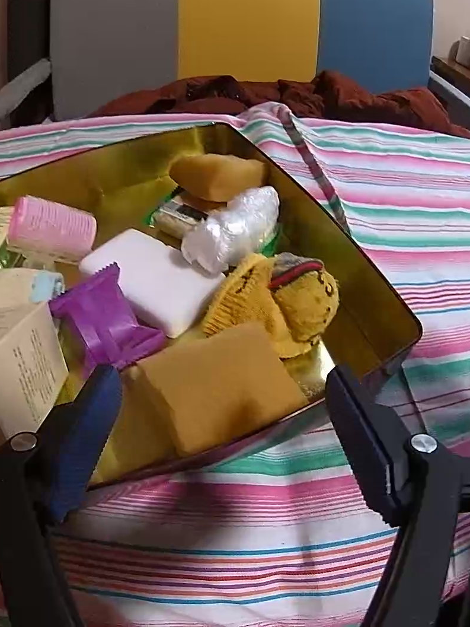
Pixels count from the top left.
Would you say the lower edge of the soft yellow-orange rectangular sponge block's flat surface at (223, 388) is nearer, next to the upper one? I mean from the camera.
Yes.
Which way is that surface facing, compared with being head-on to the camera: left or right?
Right.
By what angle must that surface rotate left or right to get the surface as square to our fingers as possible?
Turn it 10° left.
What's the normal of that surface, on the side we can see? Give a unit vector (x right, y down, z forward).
(0.18, -0.34, -0.92)
